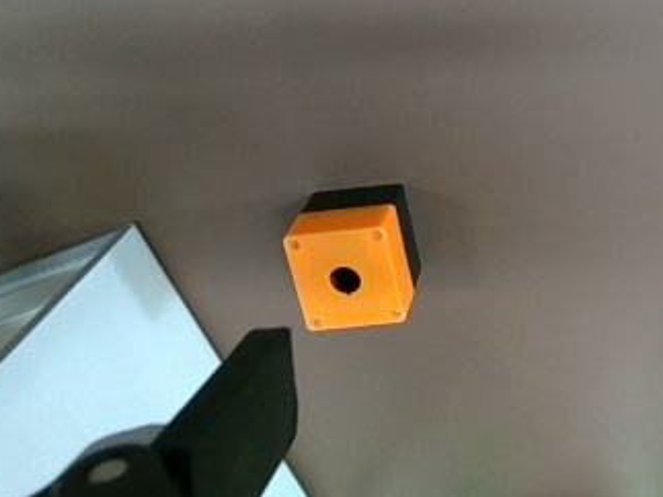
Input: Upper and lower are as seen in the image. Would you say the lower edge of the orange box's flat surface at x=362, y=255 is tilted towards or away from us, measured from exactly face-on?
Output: away from us
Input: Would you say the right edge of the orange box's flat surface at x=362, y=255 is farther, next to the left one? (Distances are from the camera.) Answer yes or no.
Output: no
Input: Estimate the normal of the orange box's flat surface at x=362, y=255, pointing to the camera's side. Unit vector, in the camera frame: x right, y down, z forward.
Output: (-0.27, 0.52, -0.81)
